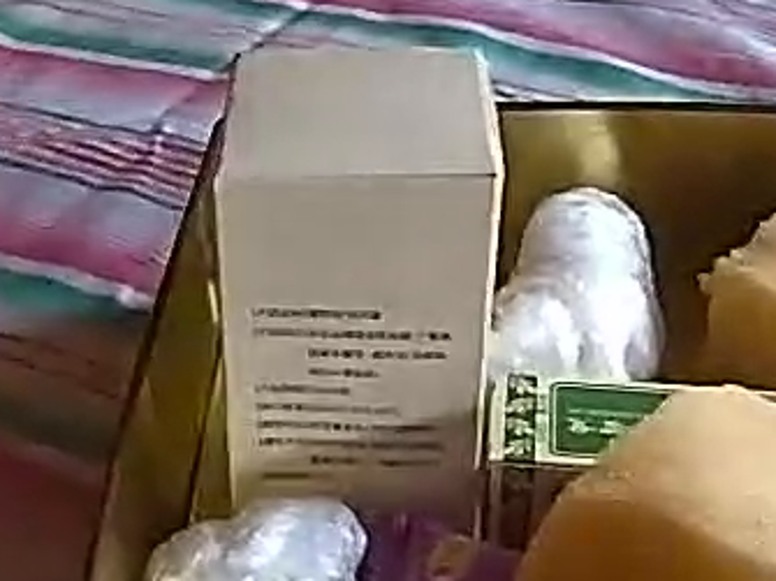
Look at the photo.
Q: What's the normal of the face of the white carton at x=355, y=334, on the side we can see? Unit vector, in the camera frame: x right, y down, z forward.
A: x=-0.02, y=0.53, z=-0.85
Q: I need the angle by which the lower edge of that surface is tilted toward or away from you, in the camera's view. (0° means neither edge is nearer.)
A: away by 34 degrees
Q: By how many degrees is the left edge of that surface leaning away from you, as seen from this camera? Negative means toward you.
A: 3
